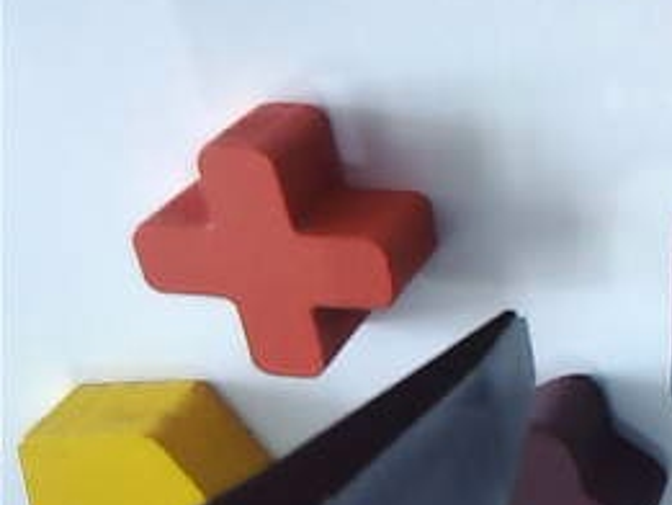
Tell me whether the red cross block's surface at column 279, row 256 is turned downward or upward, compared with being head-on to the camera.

Downward.

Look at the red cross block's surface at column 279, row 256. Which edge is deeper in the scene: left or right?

The left edge.

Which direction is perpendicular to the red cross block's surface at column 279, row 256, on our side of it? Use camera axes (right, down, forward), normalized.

[-0.44, 0.52, -0.73]

